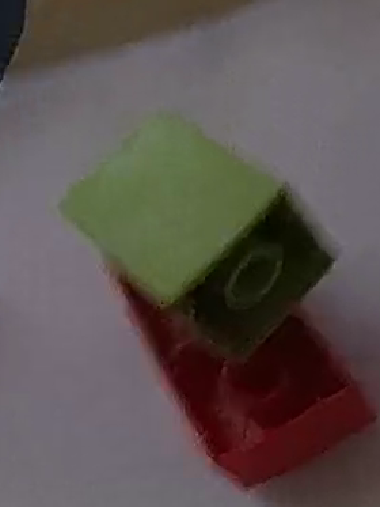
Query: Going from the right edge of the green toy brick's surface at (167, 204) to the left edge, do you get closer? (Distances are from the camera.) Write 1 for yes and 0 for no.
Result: 0
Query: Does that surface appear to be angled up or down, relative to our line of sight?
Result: up
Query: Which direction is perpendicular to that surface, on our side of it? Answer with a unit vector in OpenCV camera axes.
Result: [-0.42, -0.49, -0.76]
